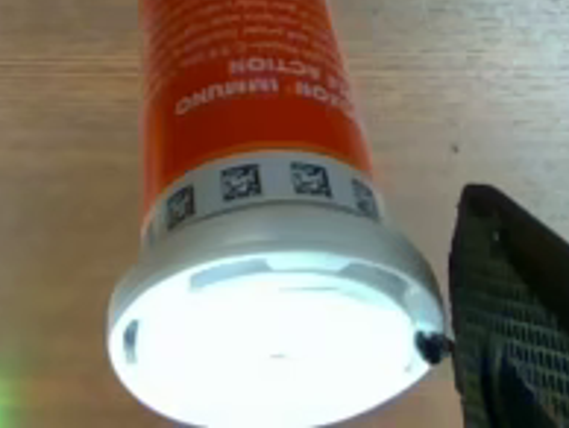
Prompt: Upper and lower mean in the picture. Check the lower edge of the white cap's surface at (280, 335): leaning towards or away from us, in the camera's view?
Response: away from us

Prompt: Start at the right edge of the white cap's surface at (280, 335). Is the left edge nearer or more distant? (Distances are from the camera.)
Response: nearer

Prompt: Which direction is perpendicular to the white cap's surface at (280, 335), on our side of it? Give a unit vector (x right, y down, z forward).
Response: (0.09, 0.74, -0.66)

